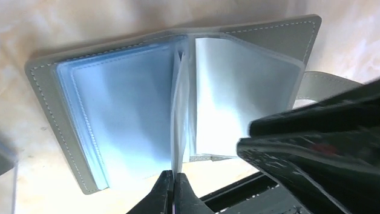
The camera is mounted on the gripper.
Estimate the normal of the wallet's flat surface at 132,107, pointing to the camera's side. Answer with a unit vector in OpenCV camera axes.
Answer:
x=0.35, y=0.51, z=-0.79
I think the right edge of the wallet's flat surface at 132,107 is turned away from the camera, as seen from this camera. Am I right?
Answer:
Yes
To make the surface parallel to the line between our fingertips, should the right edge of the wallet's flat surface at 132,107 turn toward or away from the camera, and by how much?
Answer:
Turn it 18° toward the camera
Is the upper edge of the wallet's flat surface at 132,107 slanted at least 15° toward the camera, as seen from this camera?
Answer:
Yes
